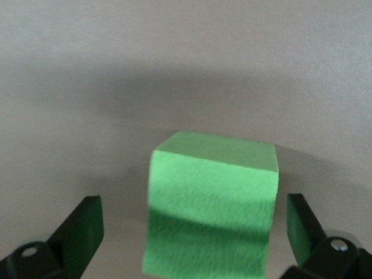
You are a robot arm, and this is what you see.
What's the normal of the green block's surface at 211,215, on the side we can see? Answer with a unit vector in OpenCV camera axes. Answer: x=-0.26, y=0.16, z=-0.95
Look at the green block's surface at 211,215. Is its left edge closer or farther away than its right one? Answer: farther away
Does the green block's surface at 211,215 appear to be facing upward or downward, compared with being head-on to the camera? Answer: down
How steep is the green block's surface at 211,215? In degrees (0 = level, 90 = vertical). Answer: 2°
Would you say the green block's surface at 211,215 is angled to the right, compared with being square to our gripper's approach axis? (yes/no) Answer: no
